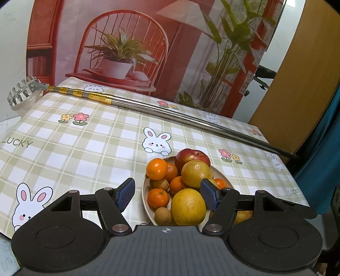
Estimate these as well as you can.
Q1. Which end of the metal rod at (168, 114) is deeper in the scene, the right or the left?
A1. the right end

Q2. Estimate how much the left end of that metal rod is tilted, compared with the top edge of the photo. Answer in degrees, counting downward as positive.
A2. -16

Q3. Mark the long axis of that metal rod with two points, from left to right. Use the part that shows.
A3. (36, 85) and (296, 158)

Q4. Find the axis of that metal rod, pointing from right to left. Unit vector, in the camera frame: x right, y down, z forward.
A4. x=-0.95, y=-0.24, z=-0.21

